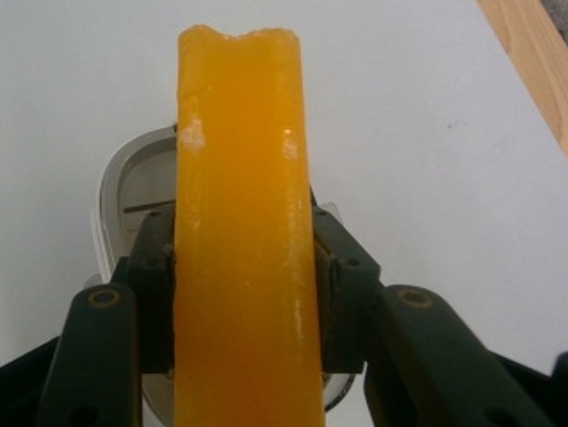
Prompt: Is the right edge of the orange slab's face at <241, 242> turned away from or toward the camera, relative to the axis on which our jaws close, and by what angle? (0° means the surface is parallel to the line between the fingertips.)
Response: Toward by 5°

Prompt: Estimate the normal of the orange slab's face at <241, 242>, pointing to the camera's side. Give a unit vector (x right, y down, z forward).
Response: [0.13, -0.19, -0.97]

